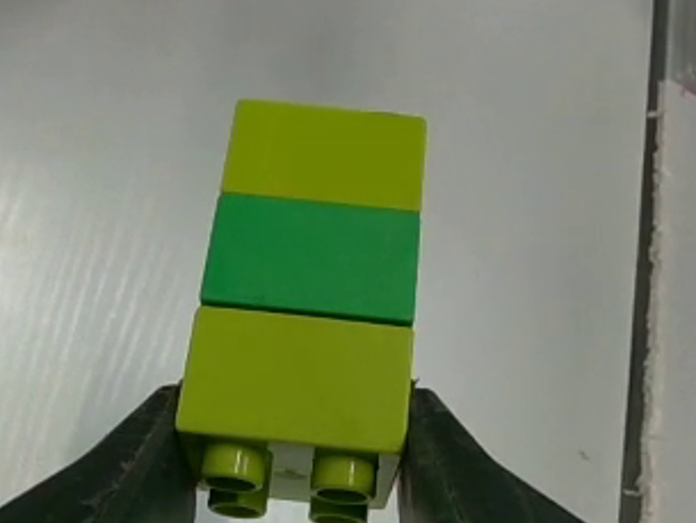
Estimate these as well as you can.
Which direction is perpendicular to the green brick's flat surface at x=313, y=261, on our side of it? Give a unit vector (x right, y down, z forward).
[0.06, -0.51, -0.86]
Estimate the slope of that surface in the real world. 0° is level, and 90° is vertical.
26 degrees
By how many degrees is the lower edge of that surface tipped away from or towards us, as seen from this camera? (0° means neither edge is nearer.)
31 degrees towards us
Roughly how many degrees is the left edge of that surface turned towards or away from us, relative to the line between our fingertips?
3 degrees towards us
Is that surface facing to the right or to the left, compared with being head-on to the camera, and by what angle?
2 degrees to the right
